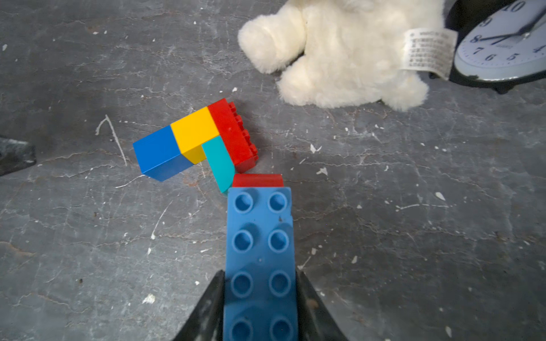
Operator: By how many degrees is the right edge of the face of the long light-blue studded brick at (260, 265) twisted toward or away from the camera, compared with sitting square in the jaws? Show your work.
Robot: Normal (right, down, forward): [0.06, -0.26, -0.96]
Line between the fingertips: [1.00, 0.01, 0.05]
Result: 1° away from the camera
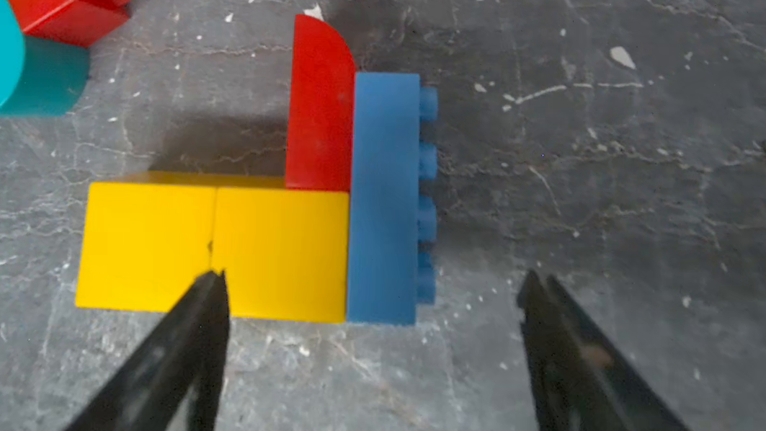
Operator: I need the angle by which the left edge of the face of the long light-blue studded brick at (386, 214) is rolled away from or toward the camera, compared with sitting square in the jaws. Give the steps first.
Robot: Normal (right, down, forward): [-0.08, 0.16, -0.98]
Line between the fingertips: [1.00, 0.01, 0.00]
Result: 4° away from the camera
